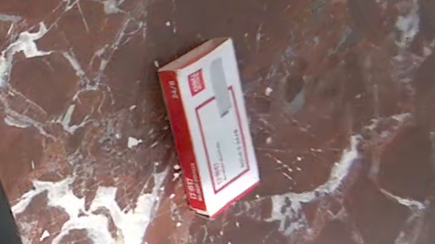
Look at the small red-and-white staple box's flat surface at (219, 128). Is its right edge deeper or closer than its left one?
Deeper.

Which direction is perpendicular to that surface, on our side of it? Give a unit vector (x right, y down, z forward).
x=0.80, y=0.06, z=-0.60

